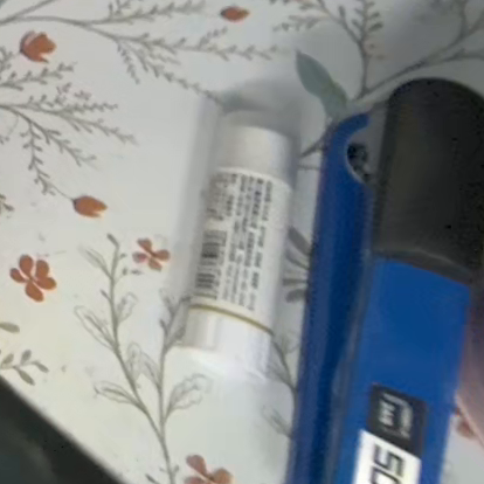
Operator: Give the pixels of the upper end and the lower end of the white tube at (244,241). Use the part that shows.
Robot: (262,116) and (225,370)
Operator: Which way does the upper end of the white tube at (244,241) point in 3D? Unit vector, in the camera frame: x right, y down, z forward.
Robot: x=0.20, y=-0.93, z=0.31
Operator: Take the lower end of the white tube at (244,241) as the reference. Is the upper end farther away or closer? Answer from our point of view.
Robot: Farther away
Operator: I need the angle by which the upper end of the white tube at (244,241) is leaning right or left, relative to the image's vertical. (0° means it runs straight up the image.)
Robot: Right by 8°
